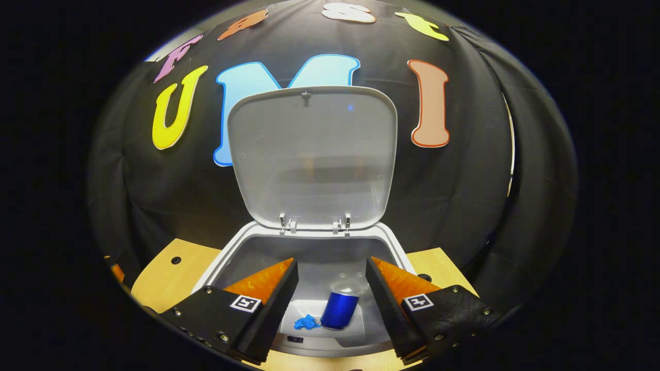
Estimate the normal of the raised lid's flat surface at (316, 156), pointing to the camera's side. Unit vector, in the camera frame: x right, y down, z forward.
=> x=-0.03, y=0.42, z=-0.91
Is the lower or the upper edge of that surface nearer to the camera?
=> upper
